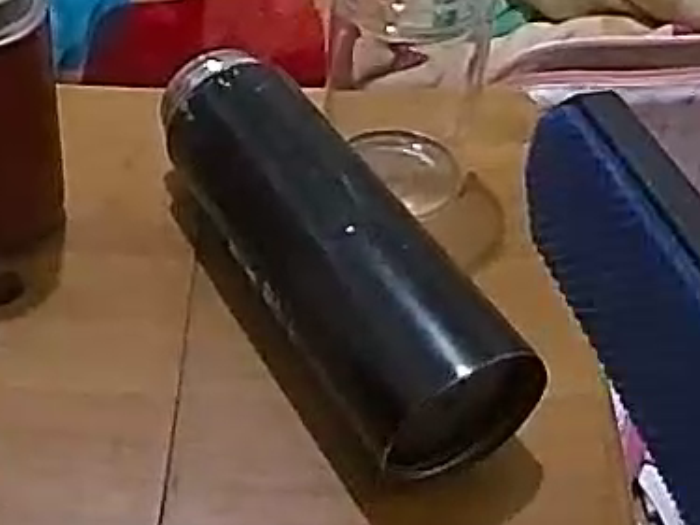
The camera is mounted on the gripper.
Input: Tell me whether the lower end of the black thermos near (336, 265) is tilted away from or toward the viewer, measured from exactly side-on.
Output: Toward the viewer.
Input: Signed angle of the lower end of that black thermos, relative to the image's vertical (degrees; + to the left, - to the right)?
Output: -39
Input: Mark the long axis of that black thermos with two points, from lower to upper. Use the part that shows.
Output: (492, 455) and (180, 71)
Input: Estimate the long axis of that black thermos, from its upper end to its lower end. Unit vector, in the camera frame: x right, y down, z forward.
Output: [0.50, 0.62, -0.61]
